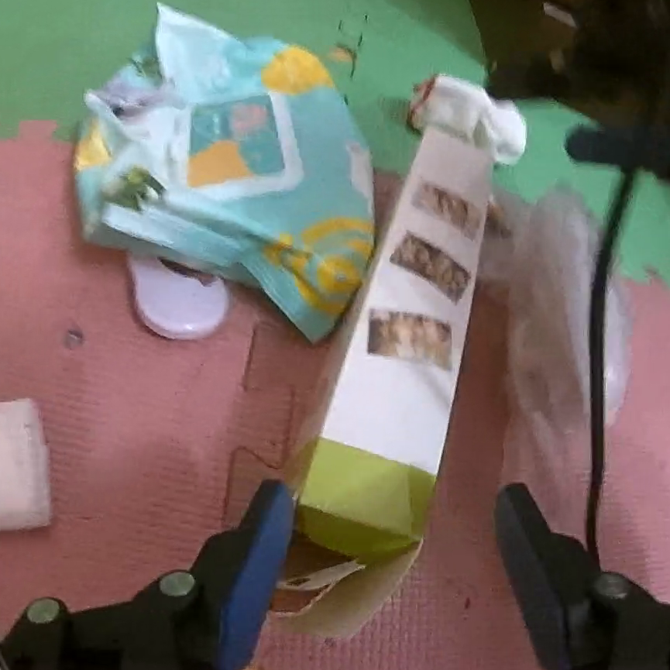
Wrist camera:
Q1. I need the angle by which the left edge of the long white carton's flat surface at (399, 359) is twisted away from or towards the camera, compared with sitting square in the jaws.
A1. Towards the camera by 17°

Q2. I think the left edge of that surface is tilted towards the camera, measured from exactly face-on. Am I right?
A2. Yes

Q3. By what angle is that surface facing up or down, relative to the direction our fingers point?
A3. Up by 41°

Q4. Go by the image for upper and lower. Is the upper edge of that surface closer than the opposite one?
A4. No

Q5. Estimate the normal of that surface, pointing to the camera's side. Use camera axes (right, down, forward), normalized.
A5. x=0.21, y=-0.47, z=-0.86

